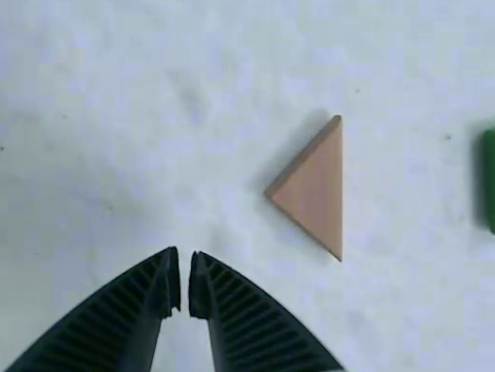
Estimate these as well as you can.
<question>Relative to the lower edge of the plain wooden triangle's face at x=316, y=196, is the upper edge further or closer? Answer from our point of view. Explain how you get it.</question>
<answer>Normal (right, down, forward): (0.09, 0.18, -0.98)
Result: Closer.</answer>
